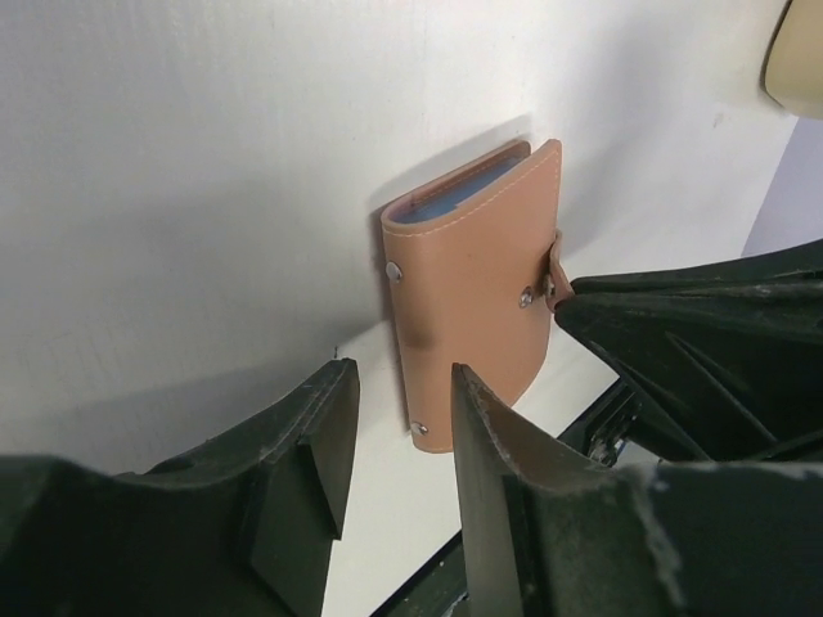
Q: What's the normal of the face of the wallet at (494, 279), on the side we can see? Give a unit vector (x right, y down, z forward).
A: (0.70, 0.40, -0.59)
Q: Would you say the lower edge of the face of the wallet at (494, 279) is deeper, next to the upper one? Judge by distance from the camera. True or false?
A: true
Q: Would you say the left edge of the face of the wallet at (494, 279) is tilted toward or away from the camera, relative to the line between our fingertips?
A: toward
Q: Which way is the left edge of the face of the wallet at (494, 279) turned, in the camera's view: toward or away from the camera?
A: toward
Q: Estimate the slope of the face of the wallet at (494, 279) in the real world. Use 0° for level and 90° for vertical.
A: 0°
